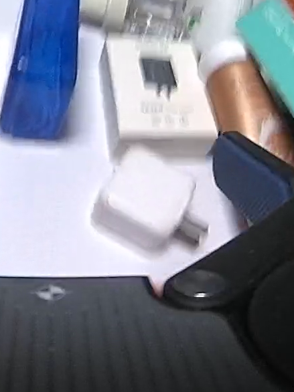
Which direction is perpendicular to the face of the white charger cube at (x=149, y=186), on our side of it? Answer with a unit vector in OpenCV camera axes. x=0.24, y=-0.40, z=-0.88
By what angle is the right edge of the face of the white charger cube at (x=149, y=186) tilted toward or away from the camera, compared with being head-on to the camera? Away by 16 degrees
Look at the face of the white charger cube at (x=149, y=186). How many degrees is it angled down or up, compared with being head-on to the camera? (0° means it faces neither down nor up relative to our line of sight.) Up by 25 degrees
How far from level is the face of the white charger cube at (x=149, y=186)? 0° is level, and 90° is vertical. 4 degrees
